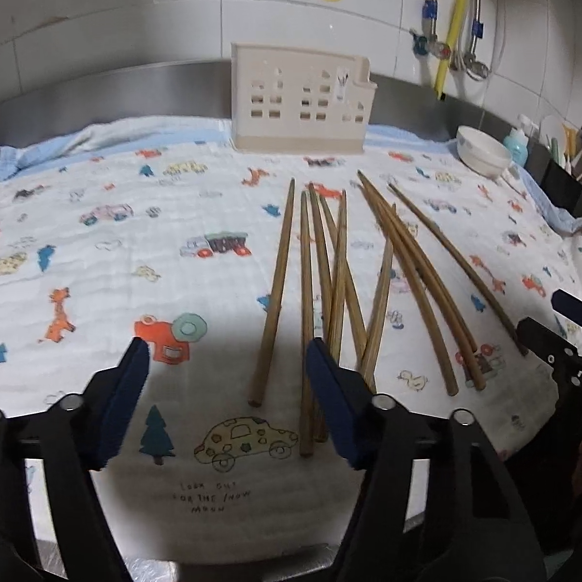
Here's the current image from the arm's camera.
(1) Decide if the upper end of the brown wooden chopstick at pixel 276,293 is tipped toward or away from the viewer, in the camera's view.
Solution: Away.
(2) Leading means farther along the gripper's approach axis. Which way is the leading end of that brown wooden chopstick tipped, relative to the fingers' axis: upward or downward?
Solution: Up.
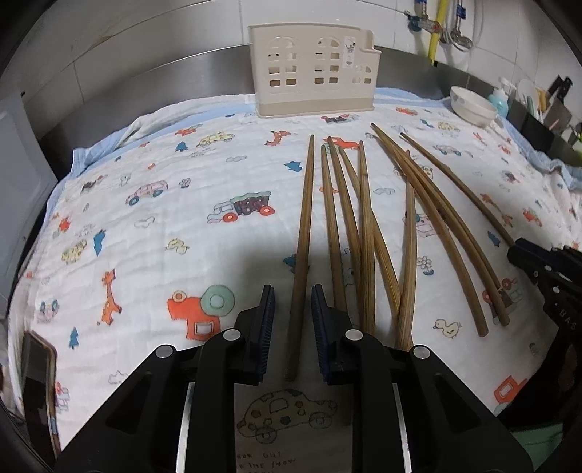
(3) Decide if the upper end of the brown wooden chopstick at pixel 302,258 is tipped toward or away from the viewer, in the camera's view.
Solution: Away.
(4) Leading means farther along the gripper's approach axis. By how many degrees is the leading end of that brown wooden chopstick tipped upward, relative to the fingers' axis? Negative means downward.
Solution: 37
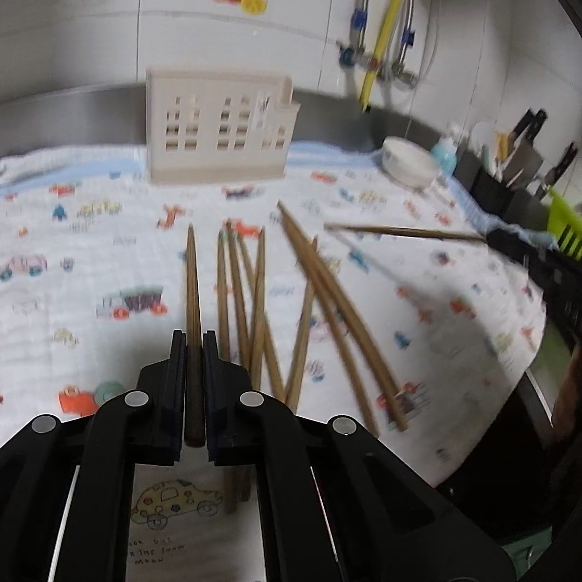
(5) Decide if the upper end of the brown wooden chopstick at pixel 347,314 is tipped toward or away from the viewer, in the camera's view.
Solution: Away.
